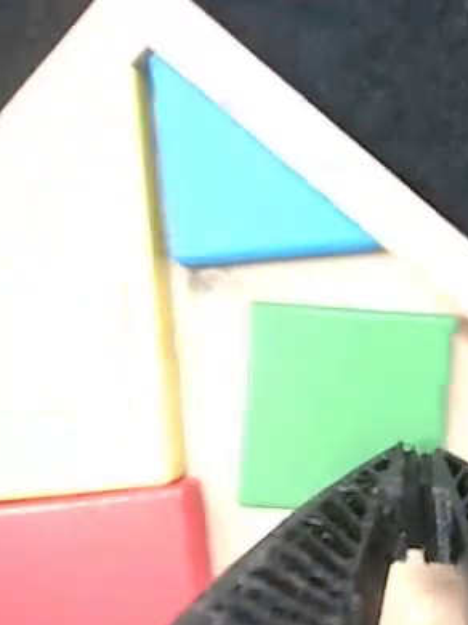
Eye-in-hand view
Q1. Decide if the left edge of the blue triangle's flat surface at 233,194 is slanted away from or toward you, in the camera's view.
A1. Away from me.

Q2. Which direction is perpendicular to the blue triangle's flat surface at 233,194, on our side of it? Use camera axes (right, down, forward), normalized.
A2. [-0.25, -0.03, -0.97]

